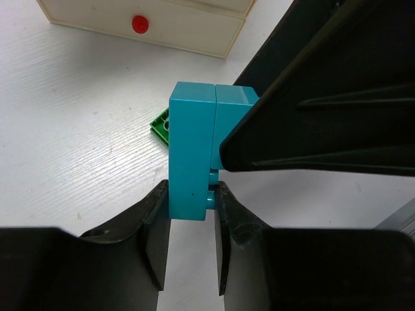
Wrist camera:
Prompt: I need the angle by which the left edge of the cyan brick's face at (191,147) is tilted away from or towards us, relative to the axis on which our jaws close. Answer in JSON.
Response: {"direction": "away", "degrees": 2}

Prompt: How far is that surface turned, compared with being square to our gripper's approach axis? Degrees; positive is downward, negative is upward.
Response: -21

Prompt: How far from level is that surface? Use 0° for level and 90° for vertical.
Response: 41 deg.

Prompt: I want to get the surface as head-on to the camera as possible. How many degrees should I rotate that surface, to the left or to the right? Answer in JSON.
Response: {"turn": "right", "degrees": 5}

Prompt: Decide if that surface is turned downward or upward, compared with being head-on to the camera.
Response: Down.

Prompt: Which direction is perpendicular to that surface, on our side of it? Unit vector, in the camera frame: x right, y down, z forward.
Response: (-0.02, 0.48, -0.88)

